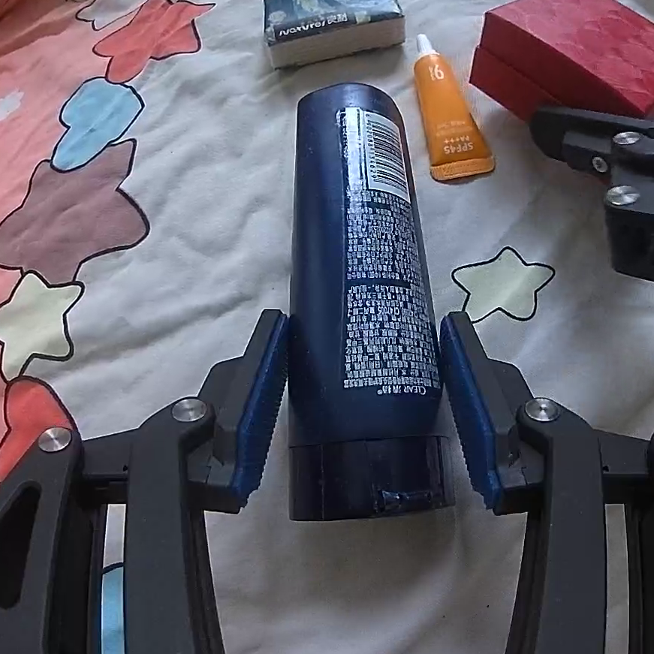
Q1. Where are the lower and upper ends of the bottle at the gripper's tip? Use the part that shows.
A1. (366, 521) and (357, 83)

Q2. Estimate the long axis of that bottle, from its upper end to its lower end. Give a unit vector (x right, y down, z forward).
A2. x=-0.01, y=0.95, z=-0.31

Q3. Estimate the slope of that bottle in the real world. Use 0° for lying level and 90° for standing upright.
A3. 1 degree.

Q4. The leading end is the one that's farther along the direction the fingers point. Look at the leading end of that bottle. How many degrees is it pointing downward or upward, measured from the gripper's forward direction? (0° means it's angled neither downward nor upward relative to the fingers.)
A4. Upward by 42 degrees.

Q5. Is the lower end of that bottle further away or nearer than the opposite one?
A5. Nearer.

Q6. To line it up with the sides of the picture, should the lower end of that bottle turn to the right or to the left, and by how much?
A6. Turn it to the left by 1 degree.

